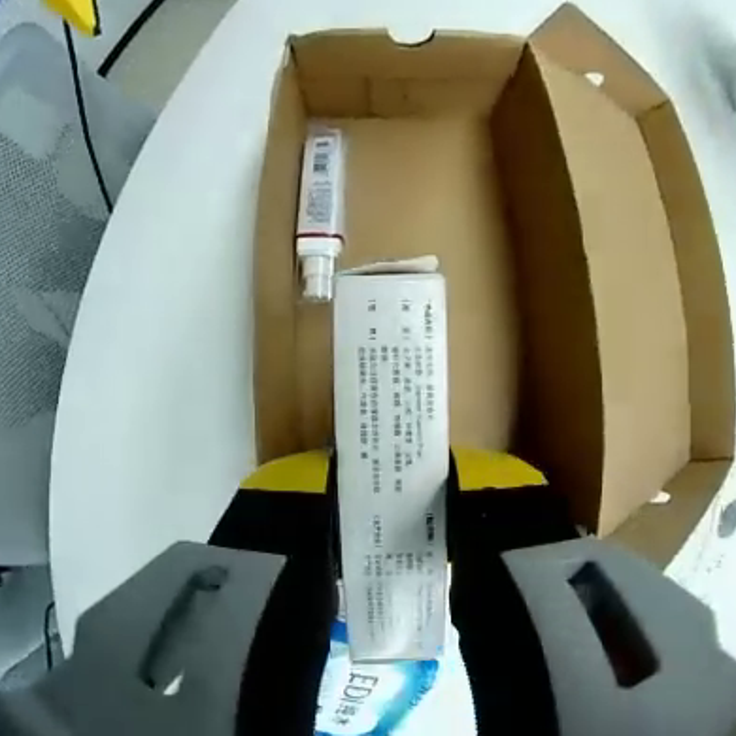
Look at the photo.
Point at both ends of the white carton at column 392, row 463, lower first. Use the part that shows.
column 396, row 663 and column 389, row 257
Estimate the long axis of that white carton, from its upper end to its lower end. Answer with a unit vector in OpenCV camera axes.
x=0.01, y=1.00, z=0.03
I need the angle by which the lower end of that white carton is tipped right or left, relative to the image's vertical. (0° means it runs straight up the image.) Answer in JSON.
{"direction": "right", "degrees": 1}
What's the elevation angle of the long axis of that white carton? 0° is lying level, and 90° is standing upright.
3 deg
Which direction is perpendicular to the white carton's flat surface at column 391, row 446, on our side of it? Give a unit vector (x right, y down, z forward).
x=0.00, y=0.03, z=-1.00
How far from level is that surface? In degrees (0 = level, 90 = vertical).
4 deg
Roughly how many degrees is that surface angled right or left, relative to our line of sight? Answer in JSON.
{"direction": "right", "degrees": 3}
